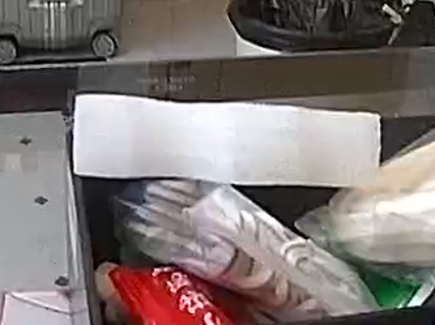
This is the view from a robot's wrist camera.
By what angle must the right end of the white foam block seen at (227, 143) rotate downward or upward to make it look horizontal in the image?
Turn it up by 3°
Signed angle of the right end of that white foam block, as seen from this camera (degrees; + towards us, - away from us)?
-15
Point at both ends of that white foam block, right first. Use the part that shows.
(381, 150) and (73, 134)
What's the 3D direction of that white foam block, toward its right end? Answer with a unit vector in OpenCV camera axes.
[0.97, 0.05, 0.24]
